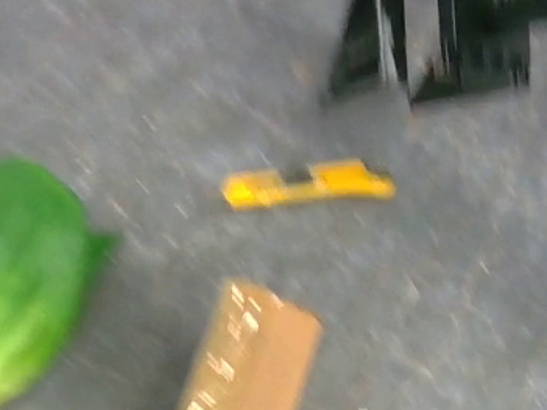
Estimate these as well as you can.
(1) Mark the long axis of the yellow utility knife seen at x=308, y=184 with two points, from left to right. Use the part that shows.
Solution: x=223, y=194 and x=394, y=175
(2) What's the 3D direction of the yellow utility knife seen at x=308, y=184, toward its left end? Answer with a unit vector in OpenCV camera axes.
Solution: x=-0.96, y=0.12, z=-0.24
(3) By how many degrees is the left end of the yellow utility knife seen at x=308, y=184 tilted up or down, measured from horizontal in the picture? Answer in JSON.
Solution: {"direction": "down", "degrees": 6}
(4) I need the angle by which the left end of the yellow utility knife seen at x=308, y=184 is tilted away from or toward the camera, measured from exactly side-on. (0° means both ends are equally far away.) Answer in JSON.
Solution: {"direction": "toward", "degrees": 18}
